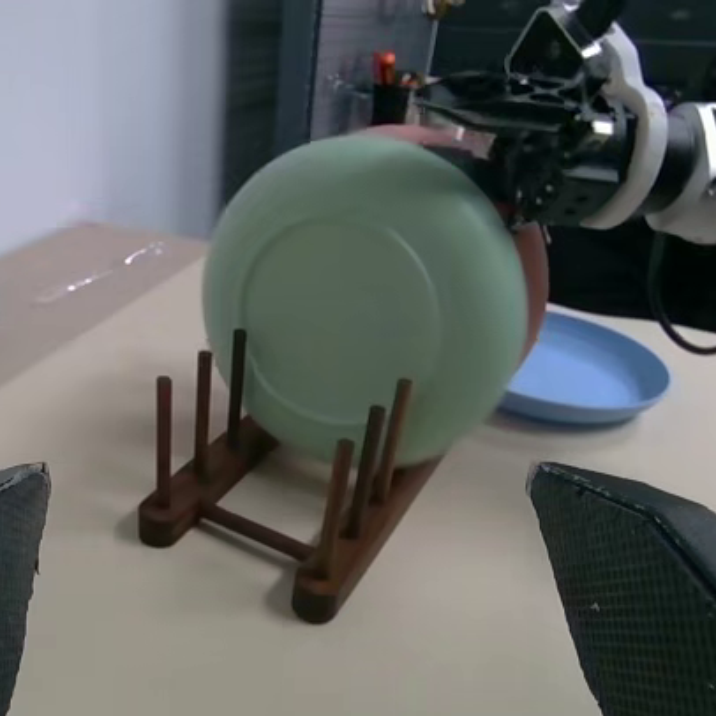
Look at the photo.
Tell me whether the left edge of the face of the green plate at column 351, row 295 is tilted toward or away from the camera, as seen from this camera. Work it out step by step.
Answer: Normal (right, down, forward): (-0.37, 0.34, -0.86)
Result: Away
